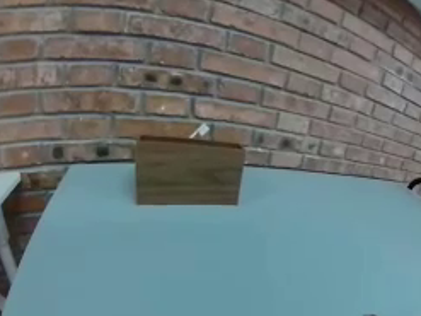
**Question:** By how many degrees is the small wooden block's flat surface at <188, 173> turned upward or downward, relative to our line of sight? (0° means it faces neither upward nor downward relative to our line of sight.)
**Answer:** 18 deg down

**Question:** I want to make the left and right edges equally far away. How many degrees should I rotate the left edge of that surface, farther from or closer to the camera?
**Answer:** turn it 5 deg farther from the camera

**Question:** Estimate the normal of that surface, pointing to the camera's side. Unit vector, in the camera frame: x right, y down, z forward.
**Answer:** [0.15, 0.25, -0.95]

